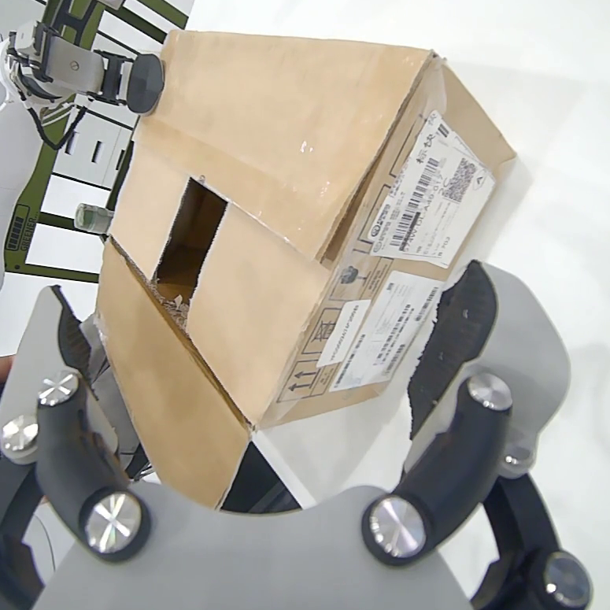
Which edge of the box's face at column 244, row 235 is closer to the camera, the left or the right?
right
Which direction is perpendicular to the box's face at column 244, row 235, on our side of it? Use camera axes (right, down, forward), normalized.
[-0.64, -0.01, -0.77]
